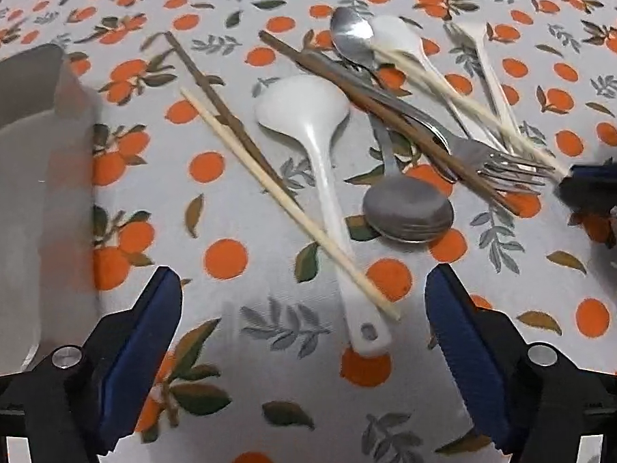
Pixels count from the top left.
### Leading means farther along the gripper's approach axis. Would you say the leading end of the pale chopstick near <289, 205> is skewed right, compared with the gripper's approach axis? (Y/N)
N

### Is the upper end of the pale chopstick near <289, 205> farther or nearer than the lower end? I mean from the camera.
Farther.

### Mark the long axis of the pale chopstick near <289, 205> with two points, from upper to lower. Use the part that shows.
<181, 88> and <399, 319>

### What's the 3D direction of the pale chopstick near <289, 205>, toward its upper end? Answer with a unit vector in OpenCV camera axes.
(-0.64, -0.67, 0.37)

